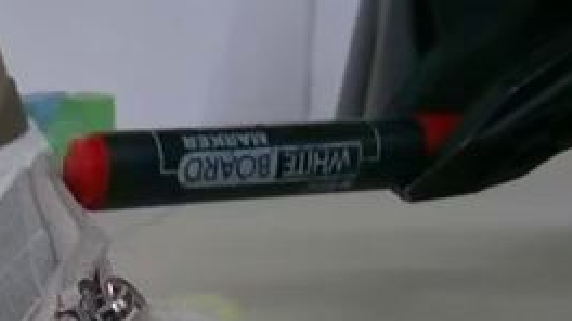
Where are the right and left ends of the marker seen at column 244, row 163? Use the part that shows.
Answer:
column 452, row 152 and column 63, row 173
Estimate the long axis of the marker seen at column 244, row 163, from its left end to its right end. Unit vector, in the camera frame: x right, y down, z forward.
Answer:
(0.80, 0.01, 0.60)
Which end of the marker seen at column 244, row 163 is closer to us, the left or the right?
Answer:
left
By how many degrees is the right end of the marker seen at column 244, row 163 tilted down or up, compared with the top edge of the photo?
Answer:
up by 3 degrees
